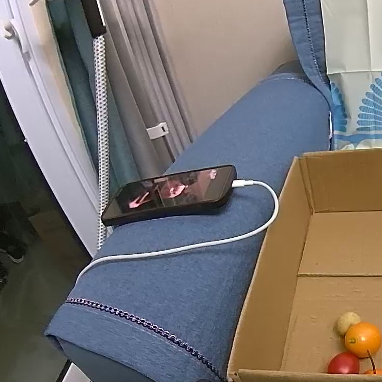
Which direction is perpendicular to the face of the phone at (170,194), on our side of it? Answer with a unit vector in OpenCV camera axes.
(-0.31, -0.82, -0.48)
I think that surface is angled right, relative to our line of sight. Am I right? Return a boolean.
False
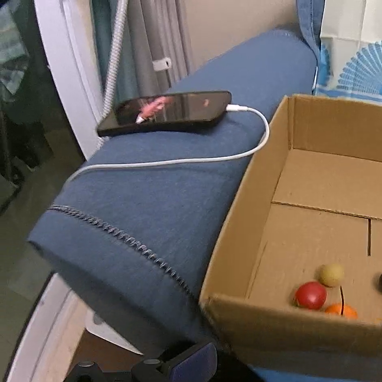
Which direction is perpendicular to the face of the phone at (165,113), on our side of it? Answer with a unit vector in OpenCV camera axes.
(-0.21, -0.71, -0.67)
